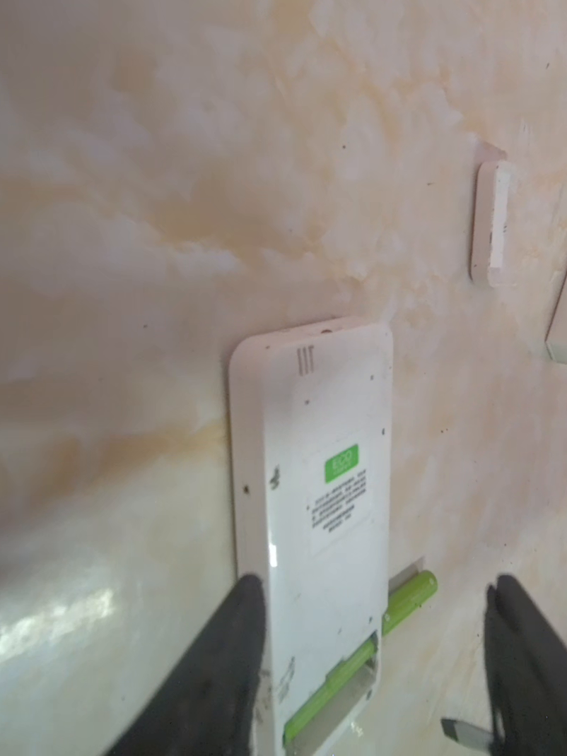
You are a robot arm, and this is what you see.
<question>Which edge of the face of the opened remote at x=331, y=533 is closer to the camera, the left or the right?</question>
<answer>Left</answer>
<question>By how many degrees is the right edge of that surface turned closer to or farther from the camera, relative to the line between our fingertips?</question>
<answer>Farther by 50°</answer>
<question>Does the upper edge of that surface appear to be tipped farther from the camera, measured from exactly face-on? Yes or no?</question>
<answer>No</answer>
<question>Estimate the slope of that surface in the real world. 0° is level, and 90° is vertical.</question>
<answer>1°</answer>
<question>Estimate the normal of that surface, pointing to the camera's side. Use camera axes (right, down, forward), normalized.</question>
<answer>(0.64, 0.20, -0.74)</answer>
